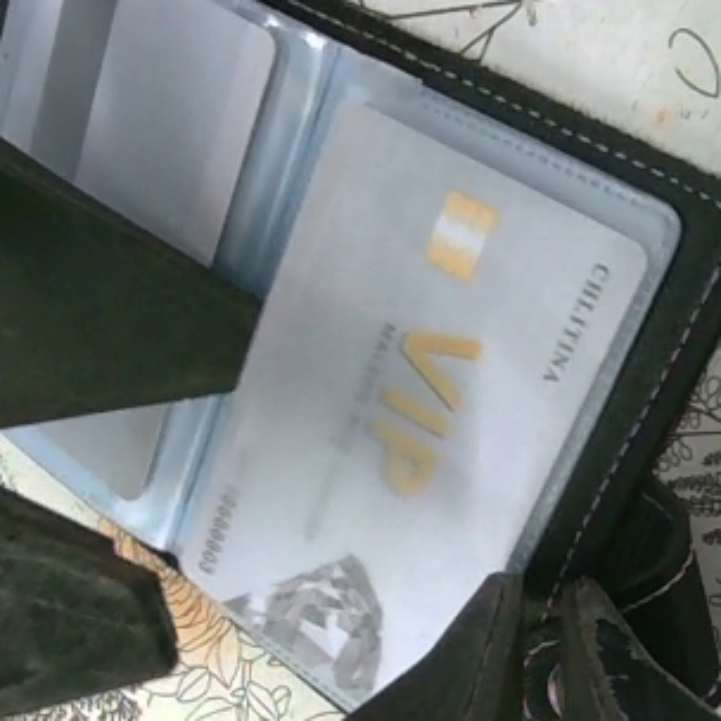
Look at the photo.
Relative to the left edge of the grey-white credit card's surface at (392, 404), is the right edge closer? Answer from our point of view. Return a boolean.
true
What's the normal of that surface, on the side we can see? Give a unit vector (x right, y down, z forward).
[-0.58, 0.02, -0.82]
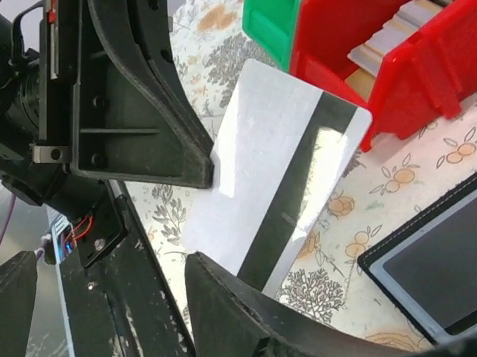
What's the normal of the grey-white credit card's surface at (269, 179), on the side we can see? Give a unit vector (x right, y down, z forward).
[-0.68, 0.02, -0.73]
